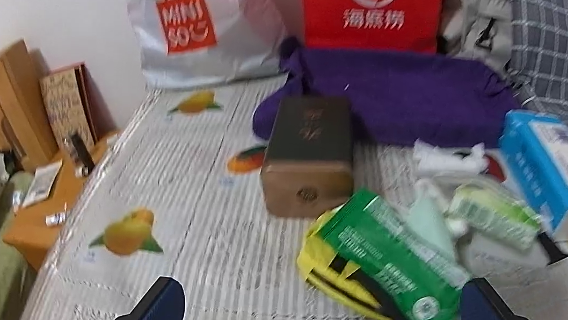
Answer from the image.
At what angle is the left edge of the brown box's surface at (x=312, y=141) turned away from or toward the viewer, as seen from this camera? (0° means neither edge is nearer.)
Away by 3°
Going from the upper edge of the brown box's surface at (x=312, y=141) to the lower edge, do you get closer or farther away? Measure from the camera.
Closer
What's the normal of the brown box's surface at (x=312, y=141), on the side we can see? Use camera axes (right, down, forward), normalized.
(-0.10, -0.75, -0.65)
